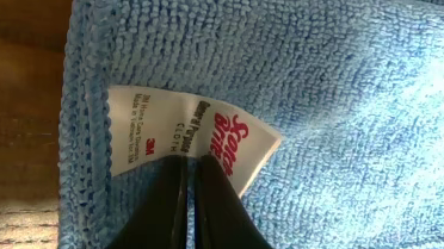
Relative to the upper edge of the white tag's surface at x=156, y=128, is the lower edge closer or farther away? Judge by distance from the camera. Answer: farther away
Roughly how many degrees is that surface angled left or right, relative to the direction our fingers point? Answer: 17 degrees right
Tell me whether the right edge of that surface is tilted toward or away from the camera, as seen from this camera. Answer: away
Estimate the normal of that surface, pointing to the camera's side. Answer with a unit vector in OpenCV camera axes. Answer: [0.36, 0.47, -0.81]
